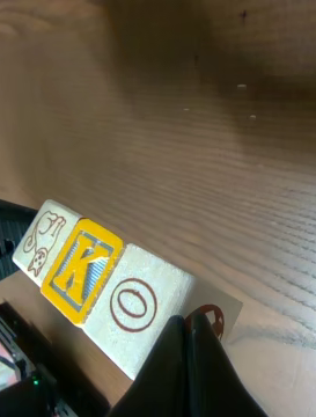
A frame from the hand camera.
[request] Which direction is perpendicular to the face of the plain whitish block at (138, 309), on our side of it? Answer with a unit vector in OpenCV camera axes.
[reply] x=-0.56, y=-0.38, z=-0.74
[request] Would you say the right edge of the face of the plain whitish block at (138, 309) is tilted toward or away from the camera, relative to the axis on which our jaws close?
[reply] toward
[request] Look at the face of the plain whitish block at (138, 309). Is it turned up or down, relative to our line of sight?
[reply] up
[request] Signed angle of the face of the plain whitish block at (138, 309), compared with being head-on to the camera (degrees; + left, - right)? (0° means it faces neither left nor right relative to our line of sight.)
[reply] 37
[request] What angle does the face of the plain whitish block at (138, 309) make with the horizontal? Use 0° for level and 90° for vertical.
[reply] 36 deg
